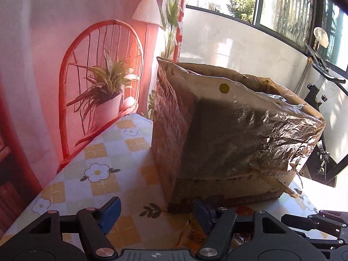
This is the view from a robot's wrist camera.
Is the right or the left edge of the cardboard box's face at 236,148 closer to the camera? The left edge
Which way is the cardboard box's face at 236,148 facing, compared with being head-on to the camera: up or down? Down
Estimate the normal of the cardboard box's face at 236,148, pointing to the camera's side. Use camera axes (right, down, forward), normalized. (0.20, 0.54, -0.82)
